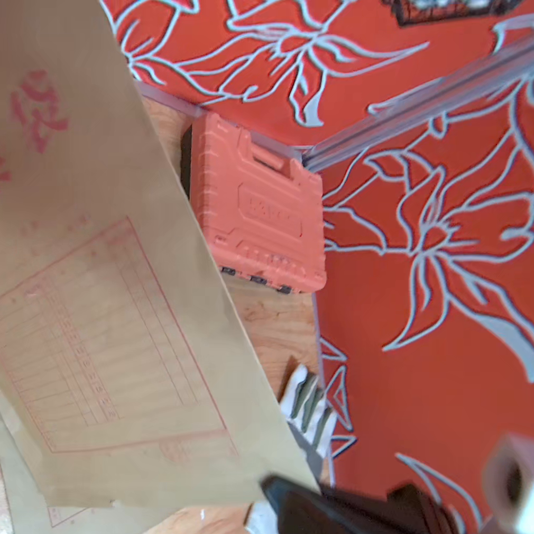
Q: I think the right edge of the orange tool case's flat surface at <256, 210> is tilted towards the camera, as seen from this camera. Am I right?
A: no
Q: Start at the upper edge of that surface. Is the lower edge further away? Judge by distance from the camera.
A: no
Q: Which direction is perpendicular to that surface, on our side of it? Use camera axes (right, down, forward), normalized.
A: x=0.80, y=-0.19, z=-0.56
